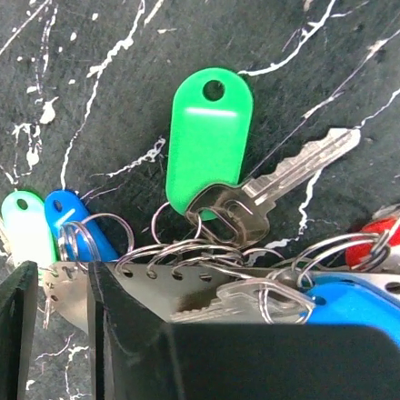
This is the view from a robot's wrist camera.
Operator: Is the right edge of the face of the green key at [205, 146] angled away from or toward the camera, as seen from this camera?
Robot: toward
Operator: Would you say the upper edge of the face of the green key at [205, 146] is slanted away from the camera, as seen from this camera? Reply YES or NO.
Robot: NO
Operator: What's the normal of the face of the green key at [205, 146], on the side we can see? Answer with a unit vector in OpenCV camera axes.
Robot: x=-0.21, y=0.43, z=-0.88
